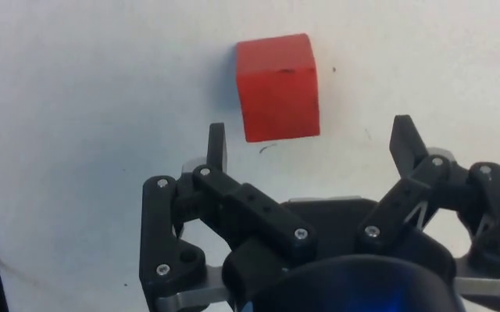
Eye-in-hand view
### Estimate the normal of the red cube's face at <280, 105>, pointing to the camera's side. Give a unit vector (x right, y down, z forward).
x=-0.03, y=0.59, z=-0.81

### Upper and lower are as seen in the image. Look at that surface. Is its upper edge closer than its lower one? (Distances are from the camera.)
Yep

